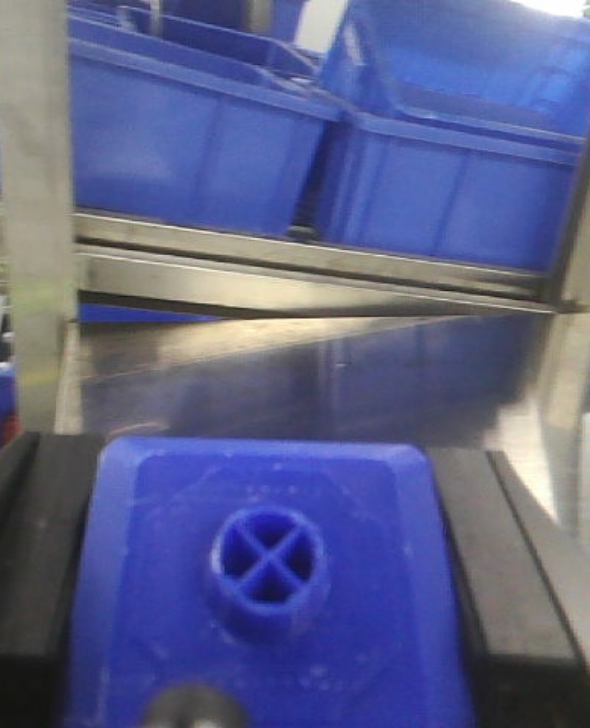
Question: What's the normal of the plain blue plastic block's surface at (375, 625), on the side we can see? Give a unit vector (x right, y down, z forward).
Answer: x=0.13, y=-0.66, z=-0.74

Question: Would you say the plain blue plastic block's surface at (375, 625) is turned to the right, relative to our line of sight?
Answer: yes

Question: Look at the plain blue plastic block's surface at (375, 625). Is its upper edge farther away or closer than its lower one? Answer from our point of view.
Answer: farther away

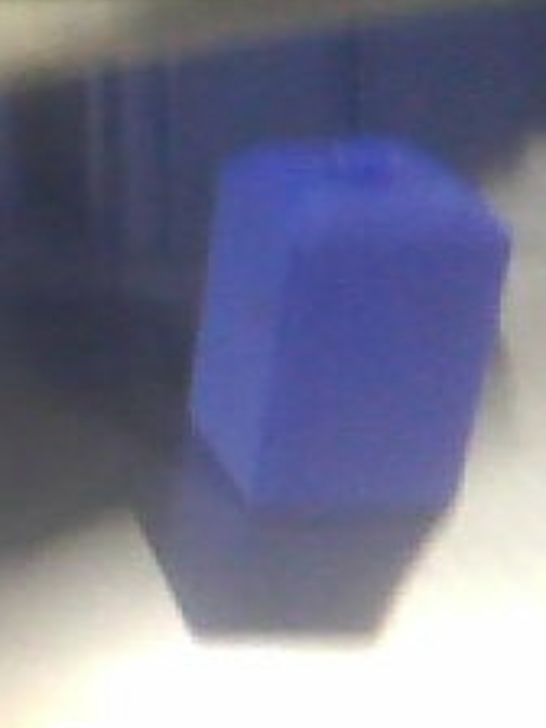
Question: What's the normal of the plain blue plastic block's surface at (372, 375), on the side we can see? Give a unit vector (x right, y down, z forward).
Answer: x=0.33, y=0.47, z=-0.81

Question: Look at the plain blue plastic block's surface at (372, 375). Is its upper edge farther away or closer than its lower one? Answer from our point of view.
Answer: closer

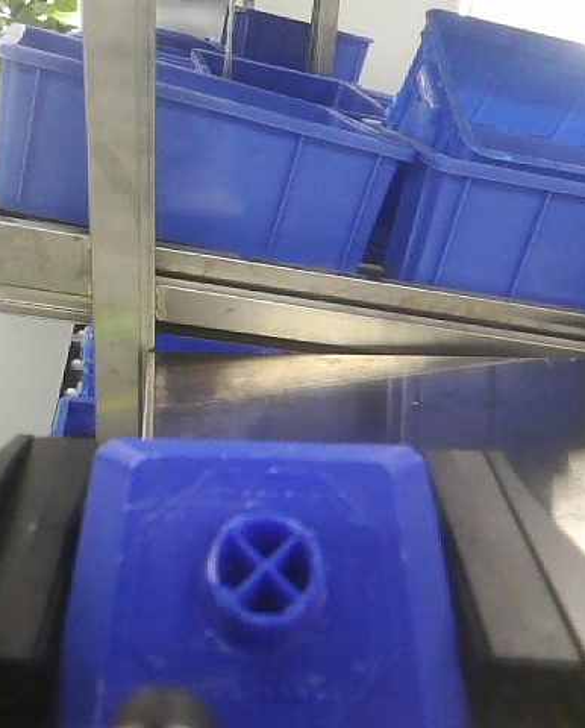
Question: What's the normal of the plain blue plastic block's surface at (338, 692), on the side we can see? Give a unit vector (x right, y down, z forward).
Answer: x=0.12, y=-0.56, z=-0.82

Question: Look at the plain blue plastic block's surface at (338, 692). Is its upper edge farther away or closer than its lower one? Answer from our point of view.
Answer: farther away

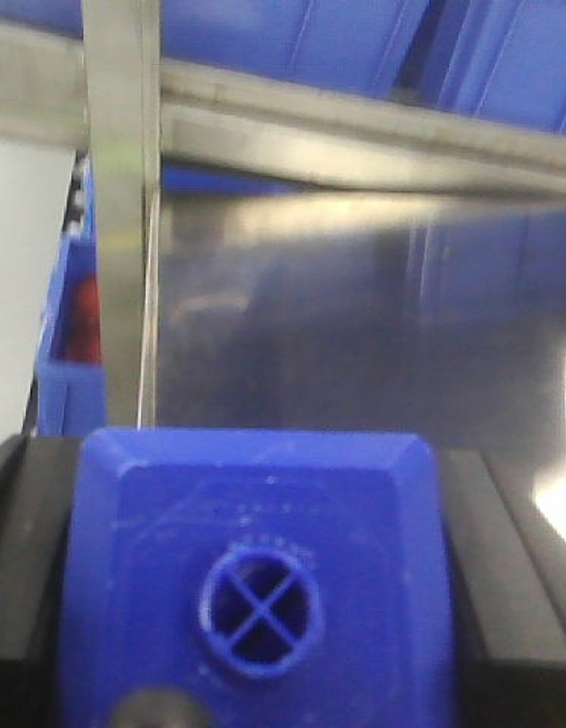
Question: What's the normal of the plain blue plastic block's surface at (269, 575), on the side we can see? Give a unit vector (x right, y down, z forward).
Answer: x=0.12, y=-0.32, z=-0.94

